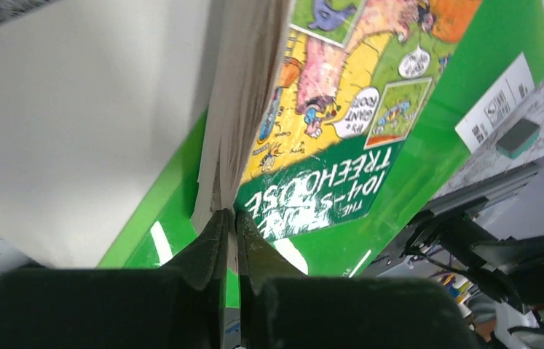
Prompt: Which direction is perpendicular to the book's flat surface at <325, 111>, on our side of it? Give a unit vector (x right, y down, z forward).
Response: x=0.52, y=0.52, z=-0.68

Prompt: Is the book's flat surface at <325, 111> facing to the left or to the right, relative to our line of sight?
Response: To the right

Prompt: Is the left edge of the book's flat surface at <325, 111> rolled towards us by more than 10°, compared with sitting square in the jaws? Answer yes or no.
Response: Yes

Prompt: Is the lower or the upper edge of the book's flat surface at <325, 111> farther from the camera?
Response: The lower edge

